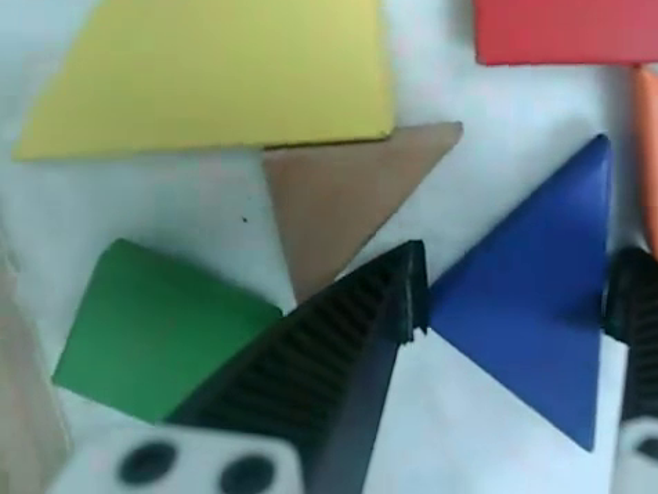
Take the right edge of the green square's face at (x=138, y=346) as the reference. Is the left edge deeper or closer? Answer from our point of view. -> deeper
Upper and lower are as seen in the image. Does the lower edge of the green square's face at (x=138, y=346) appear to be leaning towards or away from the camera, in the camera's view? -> away
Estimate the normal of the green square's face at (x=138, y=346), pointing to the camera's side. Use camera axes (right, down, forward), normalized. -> (-0.21, 0.53, -0.82)
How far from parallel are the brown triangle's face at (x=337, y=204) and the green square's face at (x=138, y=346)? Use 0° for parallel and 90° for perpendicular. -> 3 degrees
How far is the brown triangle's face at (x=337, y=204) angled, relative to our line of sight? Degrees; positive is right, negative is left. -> -10
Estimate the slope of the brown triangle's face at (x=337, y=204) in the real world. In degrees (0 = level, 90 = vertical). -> 4 degrees
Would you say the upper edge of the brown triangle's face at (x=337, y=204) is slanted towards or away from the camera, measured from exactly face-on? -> towards
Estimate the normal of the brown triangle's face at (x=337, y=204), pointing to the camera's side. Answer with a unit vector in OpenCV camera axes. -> (-0.16, 0.55, -0.82)
